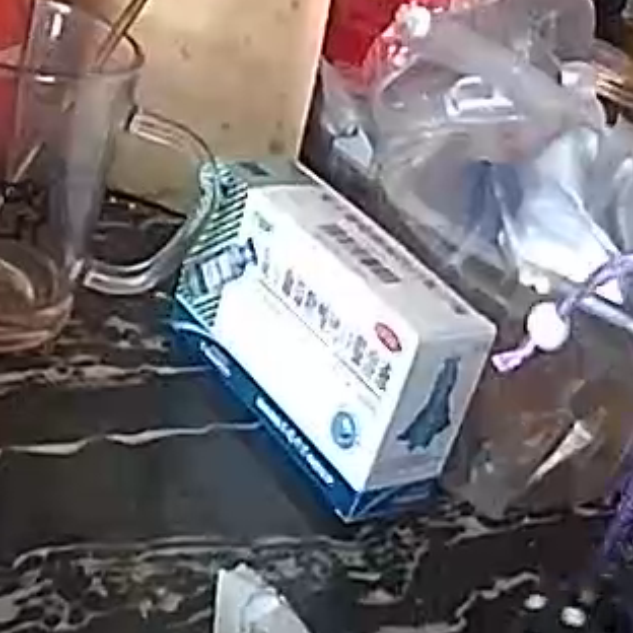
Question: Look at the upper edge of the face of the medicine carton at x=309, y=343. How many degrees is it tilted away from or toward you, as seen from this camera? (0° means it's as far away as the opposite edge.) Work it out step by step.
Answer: Normal (right, down, forward): (-0.74, 0.08, -0.66)
Result: toward me by 8°

